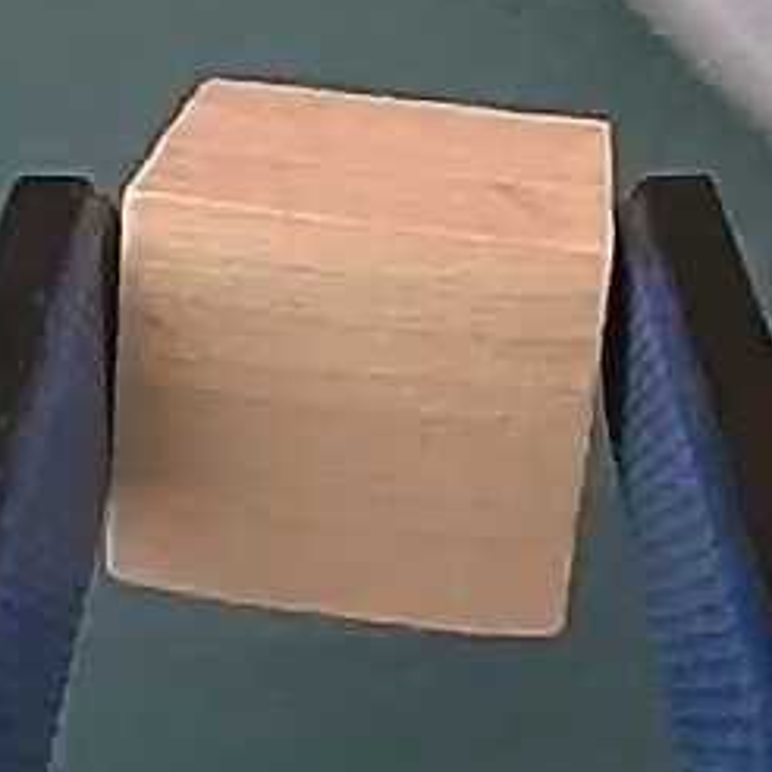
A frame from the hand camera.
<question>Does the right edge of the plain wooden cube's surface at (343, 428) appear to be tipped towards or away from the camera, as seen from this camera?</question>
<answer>Towards.</answer>
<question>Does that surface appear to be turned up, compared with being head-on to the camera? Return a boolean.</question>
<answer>False</answer>
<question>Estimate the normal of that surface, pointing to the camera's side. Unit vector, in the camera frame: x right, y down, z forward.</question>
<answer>x=-0.14, y=0.45, z=-0.88</answer>
